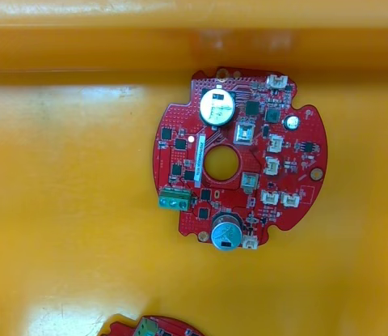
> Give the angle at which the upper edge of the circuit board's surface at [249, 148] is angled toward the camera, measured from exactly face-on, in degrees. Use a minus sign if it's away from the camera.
5
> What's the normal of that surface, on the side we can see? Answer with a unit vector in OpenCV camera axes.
[-0.08, 0.13, -0.99]
